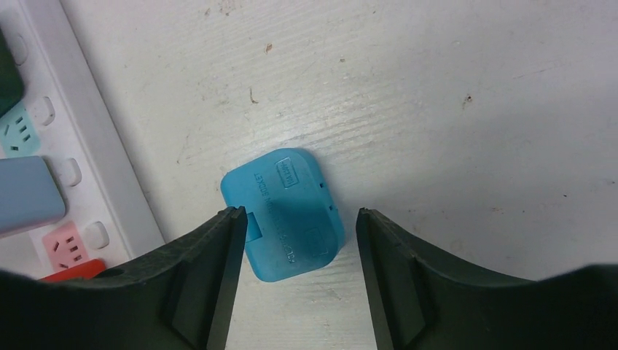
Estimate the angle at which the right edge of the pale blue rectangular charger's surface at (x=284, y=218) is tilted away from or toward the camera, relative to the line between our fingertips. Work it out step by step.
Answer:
Normal (right, down, forward): [-0.32, 0.08, -0.95]
Line between the fingertips: [1.00, 0.00, 0.01]
Result: toward by 19 degrees
